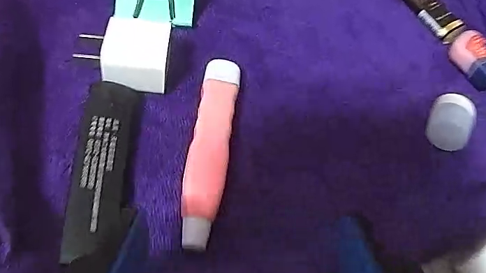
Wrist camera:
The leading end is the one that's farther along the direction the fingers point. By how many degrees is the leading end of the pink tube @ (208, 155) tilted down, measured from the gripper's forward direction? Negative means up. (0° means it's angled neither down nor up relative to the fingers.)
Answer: -41
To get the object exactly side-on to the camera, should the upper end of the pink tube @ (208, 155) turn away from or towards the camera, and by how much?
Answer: turn it 28 degrees towards the camera
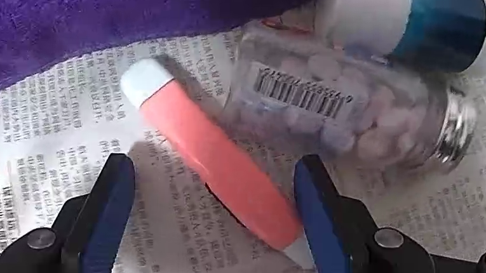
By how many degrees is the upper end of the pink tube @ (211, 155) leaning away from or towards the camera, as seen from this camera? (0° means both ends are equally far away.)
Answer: 7 degrees away
